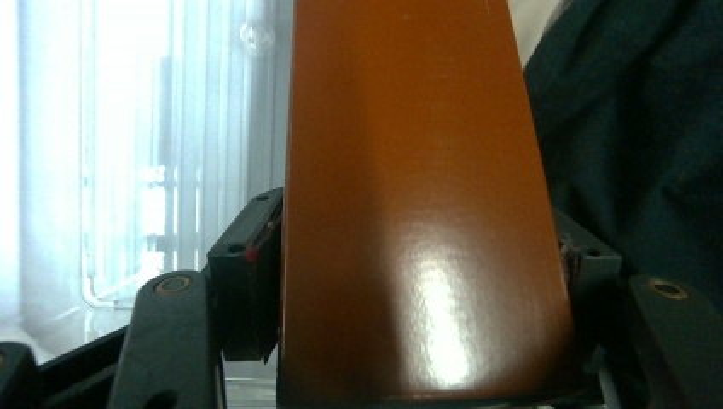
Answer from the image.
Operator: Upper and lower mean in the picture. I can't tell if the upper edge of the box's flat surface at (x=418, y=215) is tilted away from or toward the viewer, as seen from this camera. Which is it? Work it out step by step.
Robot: Normal (right, down, forward): x=0.04, y=-0.31, z=-0.95
Result: away
